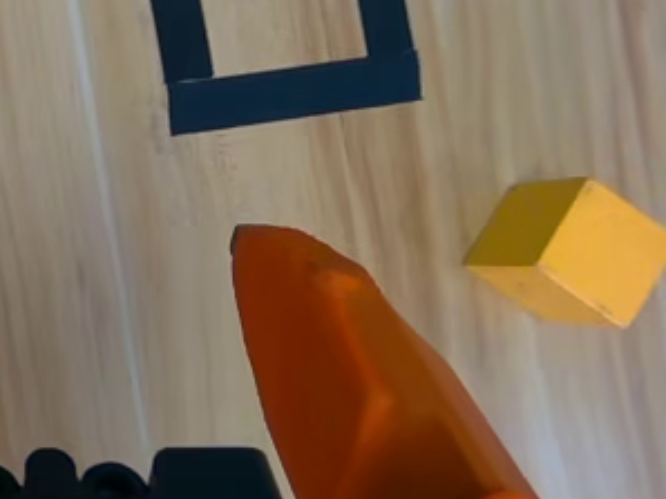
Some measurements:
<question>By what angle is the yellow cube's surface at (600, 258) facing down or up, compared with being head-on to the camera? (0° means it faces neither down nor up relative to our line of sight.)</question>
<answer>0 deg.</answer>
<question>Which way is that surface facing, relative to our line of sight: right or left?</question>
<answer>Right.</answer>
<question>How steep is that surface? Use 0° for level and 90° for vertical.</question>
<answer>1 deg.</answer>
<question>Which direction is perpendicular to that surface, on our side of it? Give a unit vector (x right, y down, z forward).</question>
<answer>[0.45, -0.01, -0.89]</answer>
